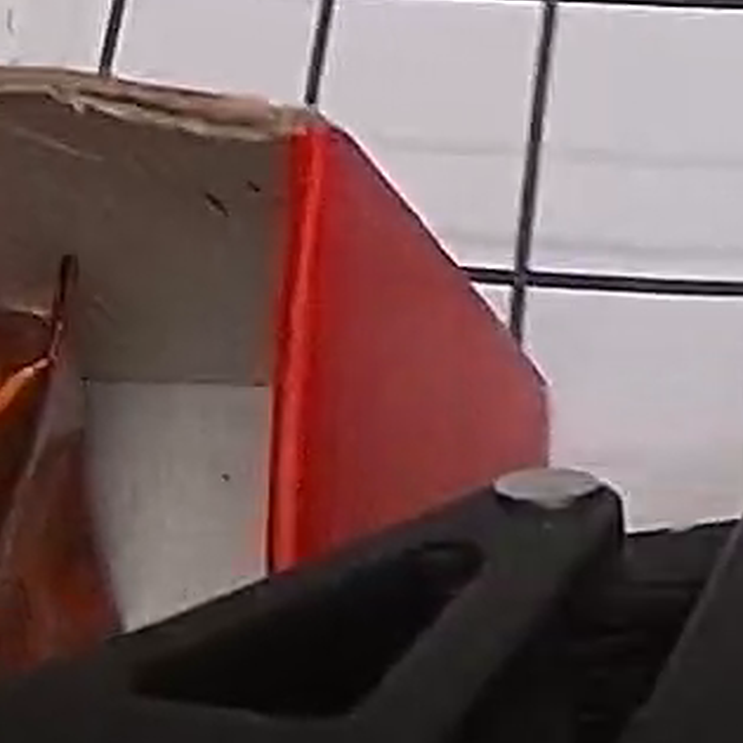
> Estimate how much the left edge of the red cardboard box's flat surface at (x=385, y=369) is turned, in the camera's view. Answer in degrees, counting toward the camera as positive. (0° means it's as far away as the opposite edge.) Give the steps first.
Normal (right, down, forward): x=0.95, y=0.03, z=-0.31
Result: 73
